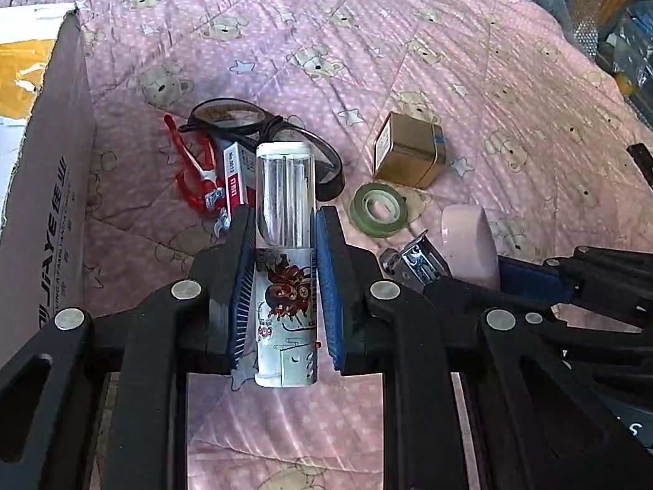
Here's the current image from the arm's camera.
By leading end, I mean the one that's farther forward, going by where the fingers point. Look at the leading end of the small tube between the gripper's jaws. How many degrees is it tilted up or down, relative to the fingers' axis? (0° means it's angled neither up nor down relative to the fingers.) 56° up.
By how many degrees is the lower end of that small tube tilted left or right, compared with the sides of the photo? 1° left.
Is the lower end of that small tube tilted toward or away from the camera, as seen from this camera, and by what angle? 4° away.
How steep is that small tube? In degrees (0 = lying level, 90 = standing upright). 26°.
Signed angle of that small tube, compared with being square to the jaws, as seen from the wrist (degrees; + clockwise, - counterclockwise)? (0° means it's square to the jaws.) 1
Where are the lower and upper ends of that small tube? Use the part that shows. (x=282, y=387) and (x=285, y=142)
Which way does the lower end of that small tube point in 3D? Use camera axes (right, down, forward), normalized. [0.01, 1.00, 0.01]
